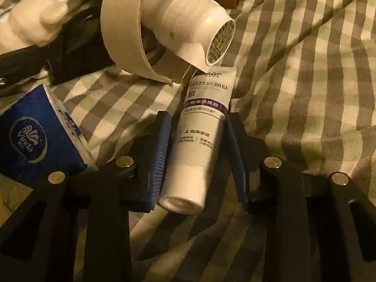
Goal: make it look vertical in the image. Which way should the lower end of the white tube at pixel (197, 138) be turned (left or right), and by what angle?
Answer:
turn it right by 14 degrees
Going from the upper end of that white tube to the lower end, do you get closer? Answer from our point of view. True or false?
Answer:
true
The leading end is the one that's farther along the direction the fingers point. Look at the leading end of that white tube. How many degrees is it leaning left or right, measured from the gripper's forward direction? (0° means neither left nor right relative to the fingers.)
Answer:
right by 13 degrees
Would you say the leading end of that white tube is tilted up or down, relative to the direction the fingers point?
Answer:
up
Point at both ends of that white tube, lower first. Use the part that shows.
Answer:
(178, 213) and (215, 62)
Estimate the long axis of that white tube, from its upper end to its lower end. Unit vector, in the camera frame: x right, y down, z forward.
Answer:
x=-0.23, y=0.86, z=-0.46
